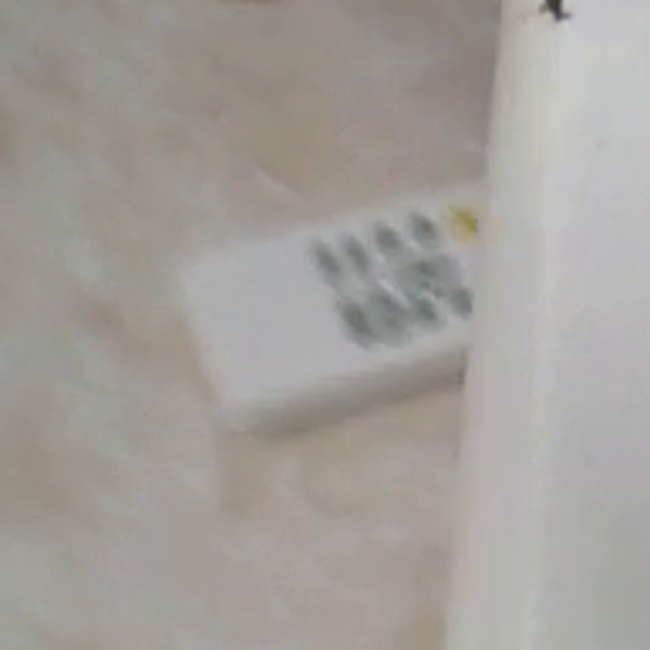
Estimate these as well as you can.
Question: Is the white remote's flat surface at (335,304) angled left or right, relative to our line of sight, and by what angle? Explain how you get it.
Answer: Normal (right, down, forward): (-0.06, -0.64, -0.77)
Result: left by 4 deg

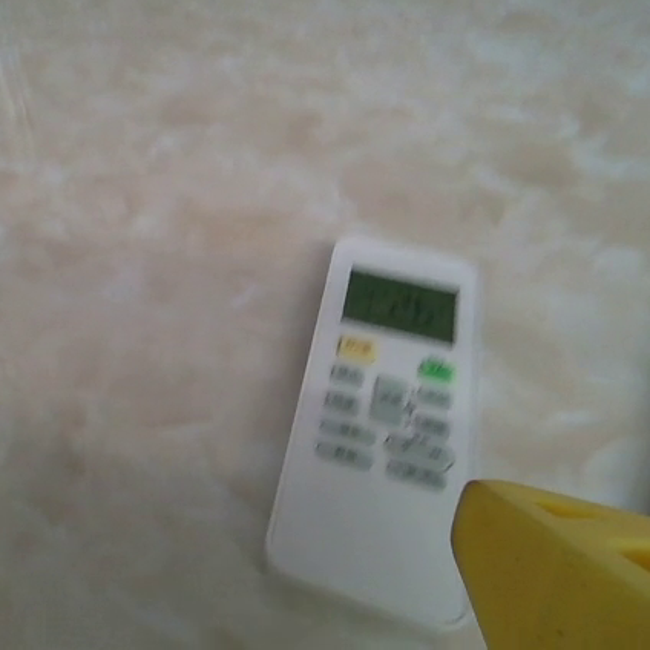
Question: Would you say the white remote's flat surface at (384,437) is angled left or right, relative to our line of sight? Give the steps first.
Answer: Normal (right, down, forward): (0.18, -0.59, -0.79)
Result: right

